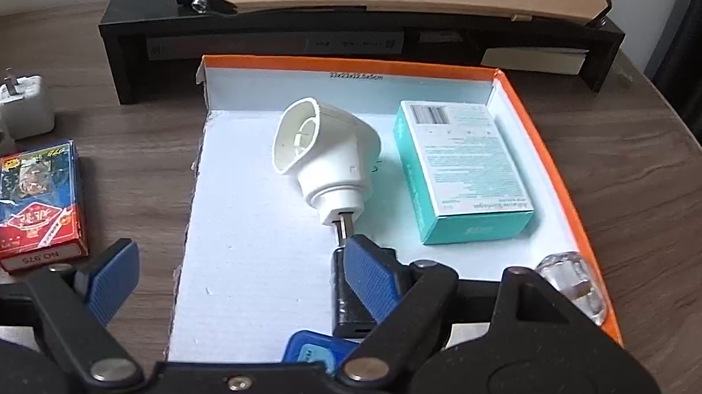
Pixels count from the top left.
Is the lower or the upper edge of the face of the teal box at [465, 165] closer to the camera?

The lower edge

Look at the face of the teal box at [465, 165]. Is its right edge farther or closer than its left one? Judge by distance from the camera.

Farther

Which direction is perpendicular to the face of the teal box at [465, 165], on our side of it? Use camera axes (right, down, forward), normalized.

[0.16, -0.60, -0.78]

